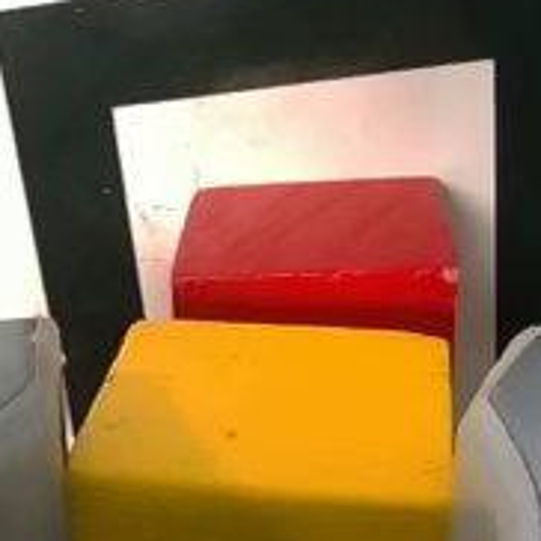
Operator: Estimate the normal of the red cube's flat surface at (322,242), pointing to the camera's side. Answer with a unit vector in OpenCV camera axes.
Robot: x=-0.04, y=-0.91, z=-0.42
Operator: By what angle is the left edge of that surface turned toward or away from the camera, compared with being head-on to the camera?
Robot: 4 degrees away from the camera
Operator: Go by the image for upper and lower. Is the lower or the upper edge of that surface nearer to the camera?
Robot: the lower edge
